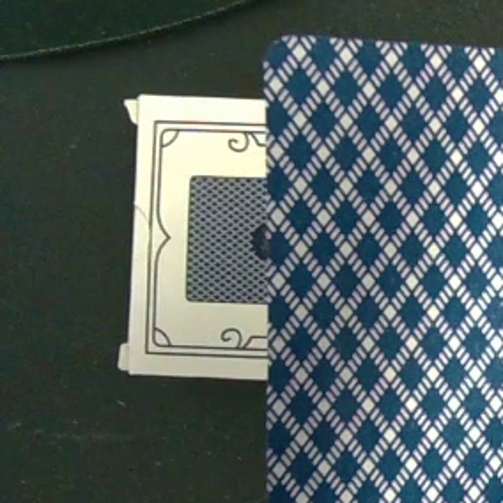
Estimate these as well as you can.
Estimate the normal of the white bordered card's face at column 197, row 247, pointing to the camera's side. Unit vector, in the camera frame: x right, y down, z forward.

(-0.43, -0.03, -0.90)

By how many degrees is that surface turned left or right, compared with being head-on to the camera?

left by 29 degrees

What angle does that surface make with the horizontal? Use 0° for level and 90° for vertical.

2 degrees

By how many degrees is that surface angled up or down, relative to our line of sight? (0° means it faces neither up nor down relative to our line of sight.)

up by 2 degrees

